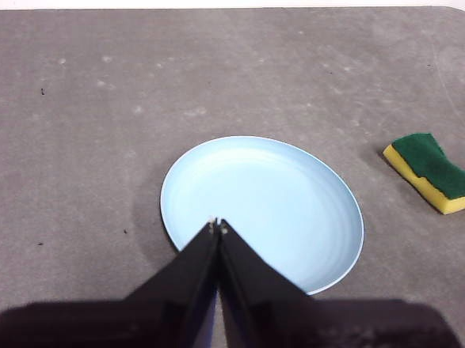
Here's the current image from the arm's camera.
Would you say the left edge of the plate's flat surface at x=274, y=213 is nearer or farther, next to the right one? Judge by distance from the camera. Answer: nearer
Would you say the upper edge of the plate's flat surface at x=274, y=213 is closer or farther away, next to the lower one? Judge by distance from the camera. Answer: farther away
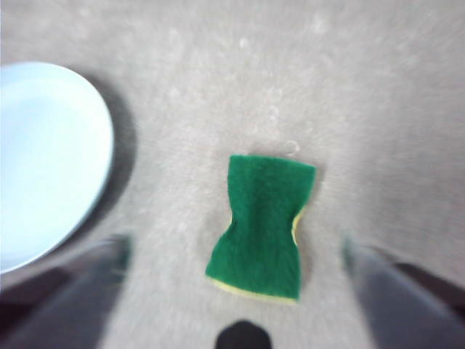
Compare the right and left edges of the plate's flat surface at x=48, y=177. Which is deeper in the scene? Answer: the left edge
